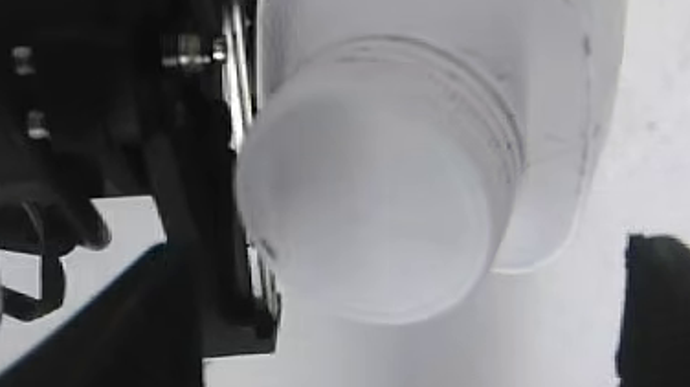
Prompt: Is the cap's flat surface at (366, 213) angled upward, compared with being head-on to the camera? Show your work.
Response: Normal (right, down, forward): [-0.36, 0.42, -0.83]
Result: no

